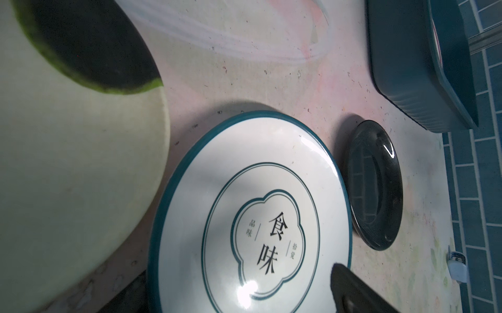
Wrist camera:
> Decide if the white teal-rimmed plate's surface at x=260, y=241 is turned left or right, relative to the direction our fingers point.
right
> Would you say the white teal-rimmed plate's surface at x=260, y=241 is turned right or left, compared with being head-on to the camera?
right
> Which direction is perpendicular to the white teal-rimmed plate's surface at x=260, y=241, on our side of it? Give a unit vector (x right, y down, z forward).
[0.58, -0.12, -0.80]
